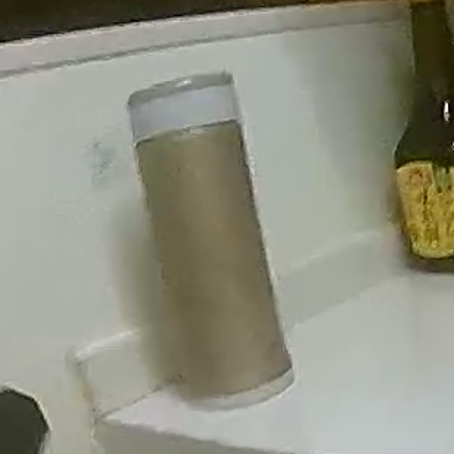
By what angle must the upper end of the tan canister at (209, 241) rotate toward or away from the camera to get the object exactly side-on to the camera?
Turn it away from the camera by 8°

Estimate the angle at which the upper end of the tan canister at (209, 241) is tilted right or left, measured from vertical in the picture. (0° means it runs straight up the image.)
Left by 11°

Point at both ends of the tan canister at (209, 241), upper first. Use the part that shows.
(182, 79) and (245, 403)

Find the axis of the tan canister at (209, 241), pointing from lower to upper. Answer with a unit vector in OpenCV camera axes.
[-0.20, -0.97, -0.12]

